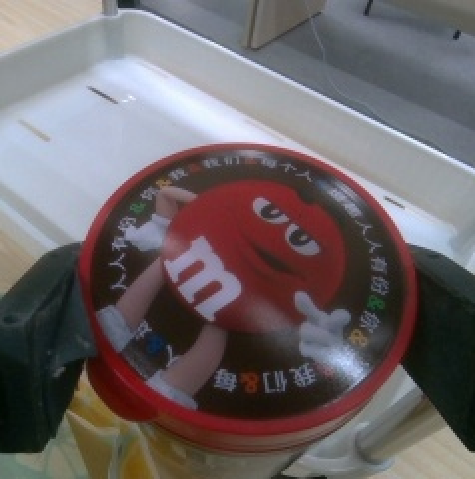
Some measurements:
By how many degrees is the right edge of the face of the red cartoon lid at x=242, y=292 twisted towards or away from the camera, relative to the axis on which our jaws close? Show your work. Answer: Normal (right, down, forward): (0.08, -0.55, -0.83)
Line between the fingertips: (1.00, 0.01, 0.10)
Result: 0 degrees
